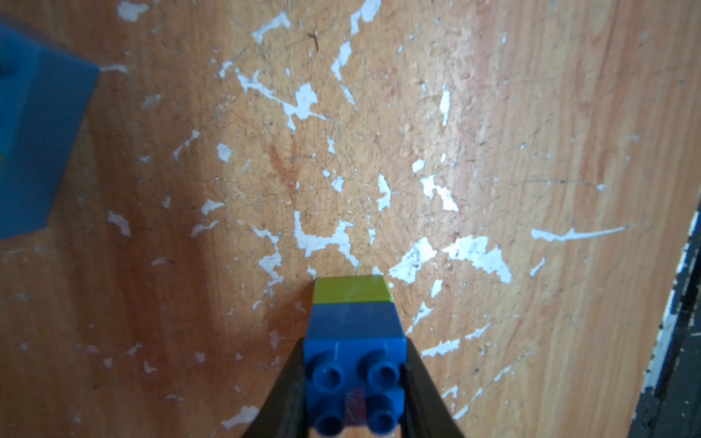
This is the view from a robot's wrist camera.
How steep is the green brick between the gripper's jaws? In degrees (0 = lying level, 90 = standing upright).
4 deg.
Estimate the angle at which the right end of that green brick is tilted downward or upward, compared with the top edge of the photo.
3 deg up.
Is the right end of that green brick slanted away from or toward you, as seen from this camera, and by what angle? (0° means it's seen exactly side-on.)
1 deg away.
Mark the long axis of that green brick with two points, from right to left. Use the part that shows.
(392,288) and (312,291)
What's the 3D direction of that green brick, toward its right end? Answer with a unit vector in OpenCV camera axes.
x=1.00, y=-0.03, z=0.02
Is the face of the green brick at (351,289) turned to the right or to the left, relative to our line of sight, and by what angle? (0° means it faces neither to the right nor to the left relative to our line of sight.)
3 deg left.
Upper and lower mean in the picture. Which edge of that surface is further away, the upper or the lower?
Upper.
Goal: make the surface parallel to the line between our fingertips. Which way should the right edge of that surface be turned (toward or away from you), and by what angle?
Turn it 1 deg away from me.
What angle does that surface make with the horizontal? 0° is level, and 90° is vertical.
88 deg.
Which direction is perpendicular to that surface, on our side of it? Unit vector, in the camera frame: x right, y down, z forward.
x=-0.03, y=-0.97, z=-0.22
